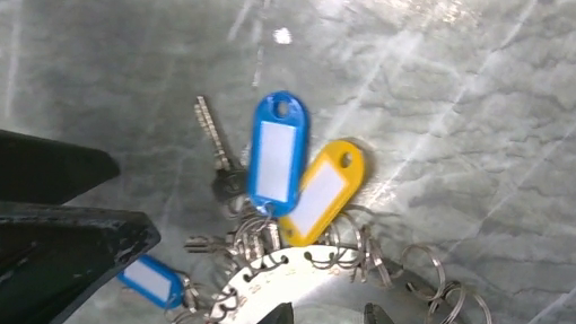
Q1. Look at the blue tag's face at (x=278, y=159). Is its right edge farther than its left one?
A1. No

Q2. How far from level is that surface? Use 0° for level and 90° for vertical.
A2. 5 degrees

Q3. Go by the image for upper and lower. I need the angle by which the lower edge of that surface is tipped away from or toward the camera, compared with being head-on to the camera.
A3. Away from the camera by 5 degrees

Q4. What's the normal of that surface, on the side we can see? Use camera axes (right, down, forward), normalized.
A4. (-0.47, 0.08, -0.88)

